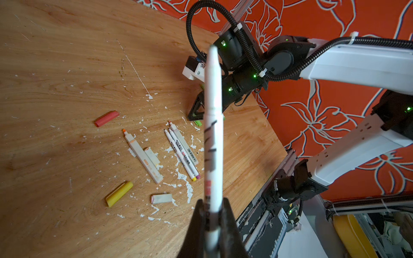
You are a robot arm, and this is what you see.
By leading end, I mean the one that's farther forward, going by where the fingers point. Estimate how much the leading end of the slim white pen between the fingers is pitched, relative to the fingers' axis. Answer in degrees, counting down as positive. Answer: -62
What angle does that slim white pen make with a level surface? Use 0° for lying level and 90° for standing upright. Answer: 26 deg
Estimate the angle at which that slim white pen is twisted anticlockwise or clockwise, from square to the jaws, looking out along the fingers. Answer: 0 deg
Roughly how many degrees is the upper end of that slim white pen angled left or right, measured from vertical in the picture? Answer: 0 deg
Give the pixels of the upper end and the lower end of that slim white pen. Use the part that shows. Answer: [212, 45] and [213, 257]
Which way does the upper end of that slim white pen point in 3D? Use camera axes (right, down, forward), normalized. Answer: (0.00, -1.00, -0.01)
